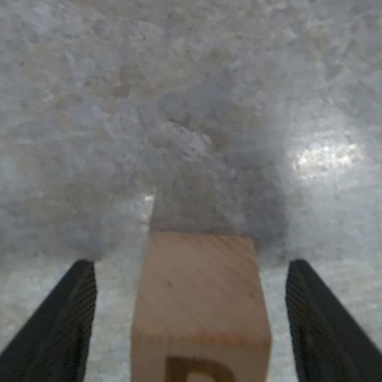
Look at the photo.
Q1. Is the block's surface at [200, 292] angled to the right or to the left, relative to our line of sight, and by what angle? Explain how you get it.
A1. Normal (right, down, forward): (0.00, -0.83, -0.56)
Result: right by 1 degree

